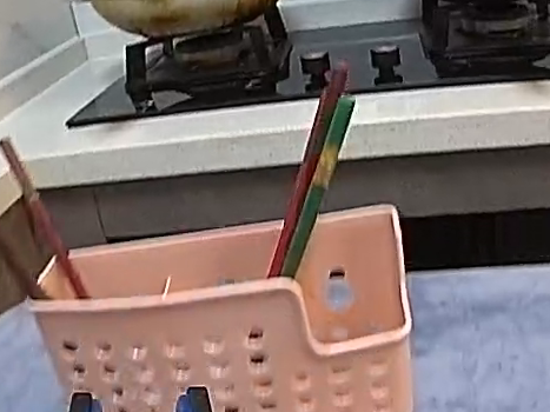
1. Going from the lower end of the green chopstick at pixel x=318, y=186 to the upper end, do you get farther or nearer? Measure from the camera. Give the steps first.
Ends: upper x=349, y=95; lower x=286, y=277
Axis, lower to upper (right, down, forward): (0.29, -0.87, -0.41)
Result: nearer
